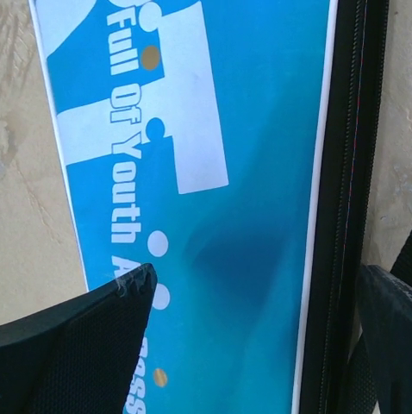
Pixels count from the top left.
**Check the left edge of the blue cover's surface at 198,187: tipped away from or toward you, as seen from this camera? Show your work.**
Normal (right, down, forward): x=-0.58, y=0.01, z=-0.81
Result: away

